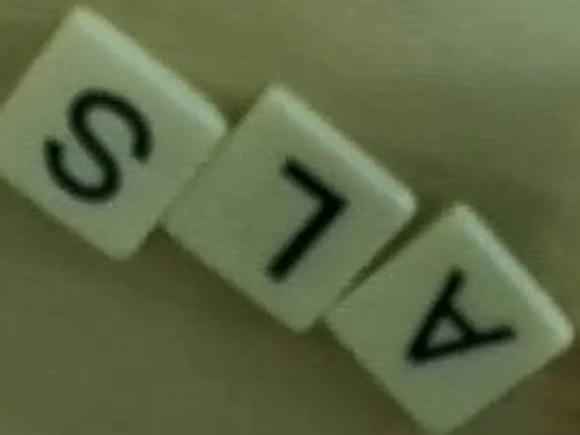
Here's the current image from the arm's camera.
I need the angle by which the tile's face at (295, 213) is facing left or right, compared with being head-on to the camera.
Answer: 9 degrees left
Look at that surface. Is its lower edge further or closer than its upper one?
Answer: Further
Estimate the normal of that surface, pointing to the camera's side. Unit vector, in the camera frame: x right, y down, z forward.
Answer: [-0.16, 0.33, -0.93]
